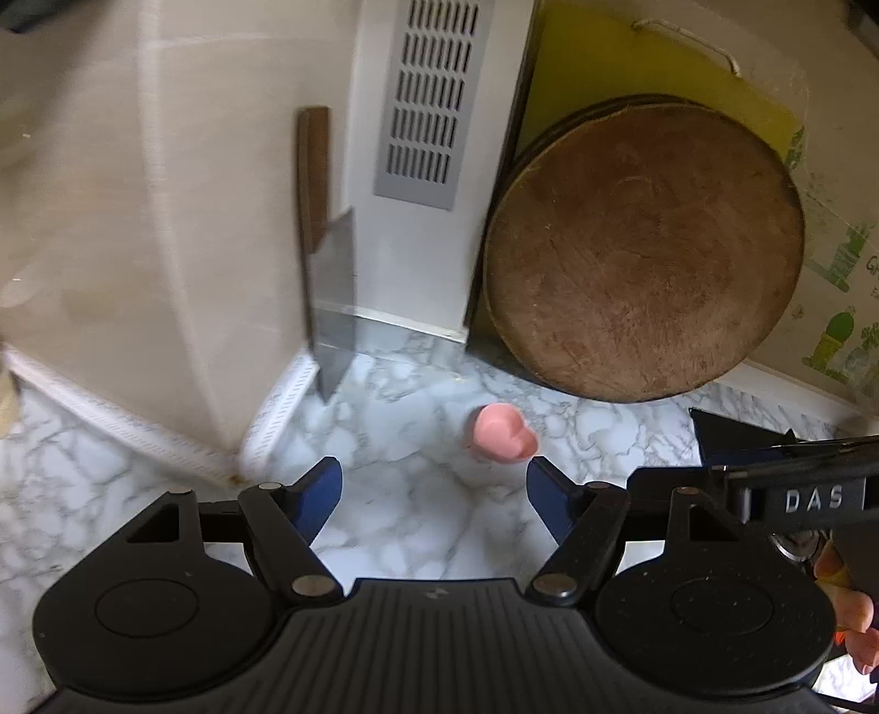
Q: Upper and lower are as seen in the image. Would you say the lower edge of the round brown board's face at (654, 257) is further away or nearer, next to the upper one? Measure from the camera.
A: Further away.
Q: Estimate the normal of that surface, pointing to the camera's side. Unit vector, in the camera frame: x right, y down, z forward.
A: (-0.10, 0.69, -0.71)
